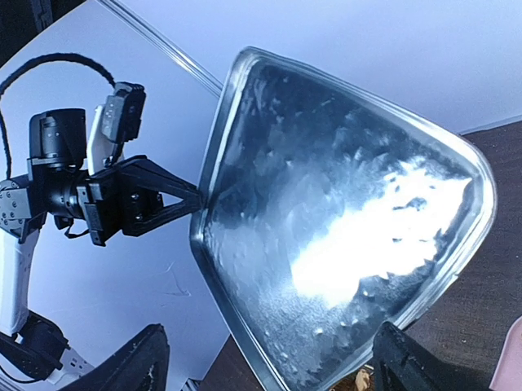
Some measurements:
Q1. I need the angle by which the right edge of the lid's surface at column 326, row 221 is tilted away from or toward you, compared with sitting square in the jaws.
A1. 52° toward me

